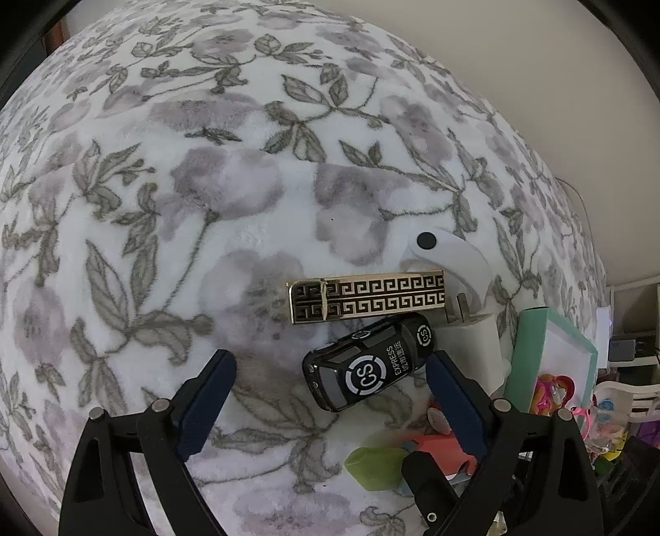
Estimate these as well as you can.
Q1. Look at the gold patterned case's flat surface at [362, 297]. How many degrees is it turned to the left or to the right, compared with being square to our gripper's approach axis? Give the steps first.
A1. Normal (right, down, forward): (0.13, -0.08, -0.99)
Fingers: (-0.02, -0.21, 0.98)
Result: 7 degrees to the right.

